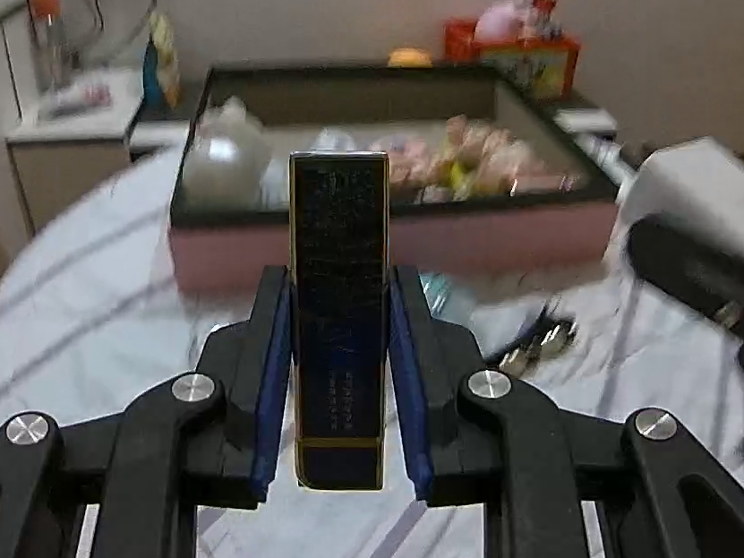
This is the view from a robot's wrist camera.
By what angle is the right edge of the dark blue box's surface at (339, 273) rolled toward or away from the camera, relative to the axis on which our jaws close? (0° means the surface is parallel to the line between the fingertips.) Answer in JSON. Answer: {"direction": "toward", "degrees": 2}
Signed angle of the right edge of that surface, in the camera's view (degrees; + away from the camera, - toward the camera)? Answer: 0
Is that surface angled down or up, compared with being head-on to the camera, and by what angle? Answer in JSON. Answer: {"direction": "down", "degrees": 15}
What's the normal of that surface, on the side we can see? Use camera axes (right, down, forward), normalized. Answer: [0.05, 0.27, -0.96]
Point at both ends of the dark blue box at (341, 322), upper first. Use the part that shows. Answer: (338, 151) and (343, 490)
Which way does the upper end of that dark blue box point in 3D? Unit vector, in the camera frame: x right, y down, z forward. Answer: [0.00, -0.96, -0.29]
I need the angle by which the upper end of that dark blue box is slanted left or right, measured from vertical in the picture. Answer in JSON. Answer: {"direction": "left", "degrees": 1}
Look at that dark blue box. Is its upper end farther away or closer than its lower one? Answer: closer
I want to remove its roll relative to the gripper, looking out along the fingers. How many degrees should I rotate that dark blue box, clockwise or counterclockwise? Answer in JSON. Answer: {"turn": "clockwise", "degrees": 1}
